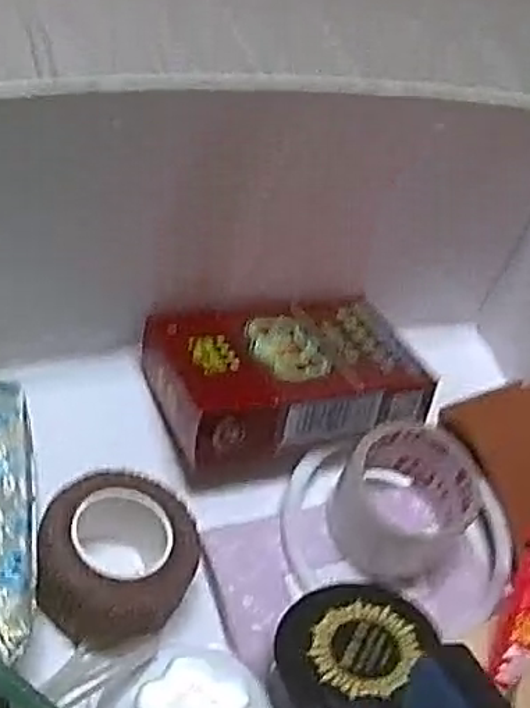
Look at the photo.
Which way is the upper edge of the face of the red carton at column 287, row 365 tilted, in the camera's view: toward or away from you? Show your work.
Normal (right, down, forward): (0.16, -0.79, -0.59)
Result: away
